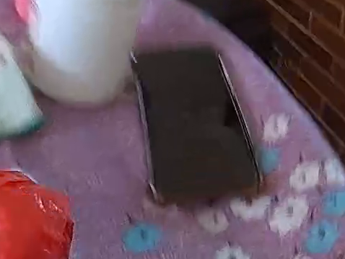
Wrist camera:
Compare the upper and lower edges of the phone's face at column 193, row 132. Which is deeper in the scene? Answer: The upper edge
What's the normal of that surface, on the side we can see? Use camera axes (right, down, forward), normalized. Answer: x=-0.01, y=-0.70, z=-0.71
